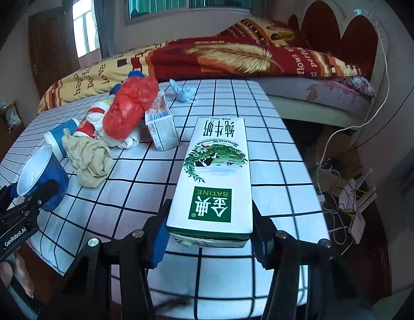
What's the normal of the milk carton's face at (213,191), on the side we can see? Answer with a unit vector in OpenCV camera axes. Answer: [-0.05, -0.72, -0.69]
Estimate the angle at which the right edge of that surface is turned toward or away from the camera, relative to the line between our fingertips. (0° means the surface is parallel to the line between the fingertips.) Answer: Toward by 3 deg
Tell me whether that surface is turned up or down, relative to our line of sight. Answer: Up
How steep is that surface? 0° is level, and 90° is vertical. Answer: 1 deg
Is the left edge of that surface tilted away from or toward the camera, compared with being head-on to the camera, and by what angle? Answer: Away by 1 deg
